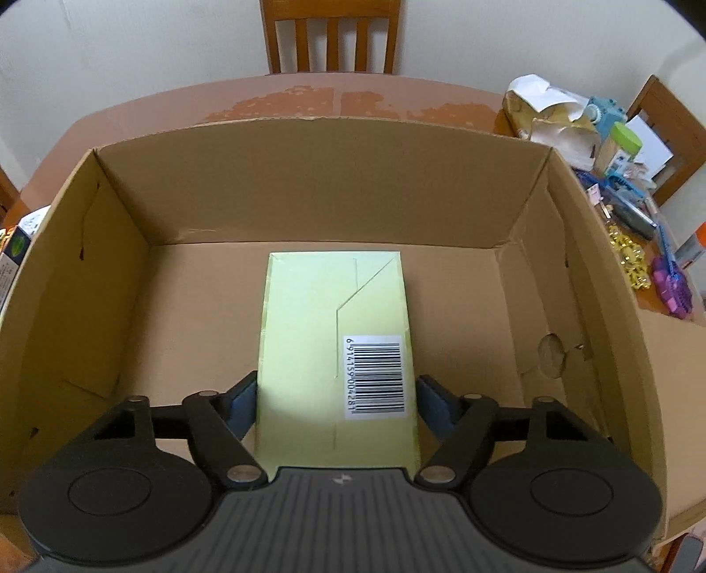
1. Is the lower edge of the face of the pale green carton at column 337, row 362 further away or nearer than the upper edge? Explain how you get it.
Normal (right, down, forward): x=0.03, y=-0.48, z=-0.88
Result: nearer
